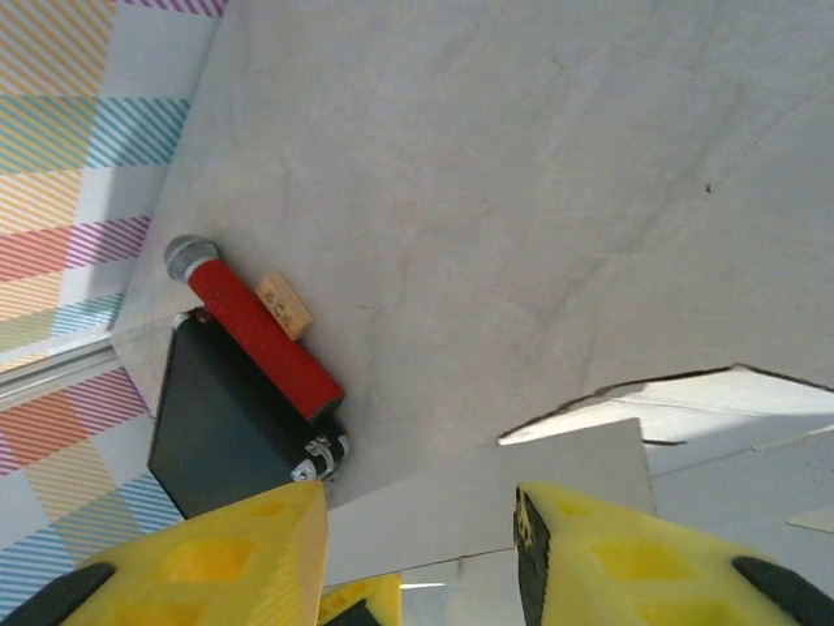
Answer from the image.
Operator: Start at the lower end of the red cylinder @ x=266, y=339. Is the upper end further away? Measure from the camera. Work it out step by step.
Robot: Ends: upper x=201, y=263; lower x=328, y=412
Axis, lower to upper (right, down, forward): x=-0.68, y=-0.69, z=0.25
Result: yes
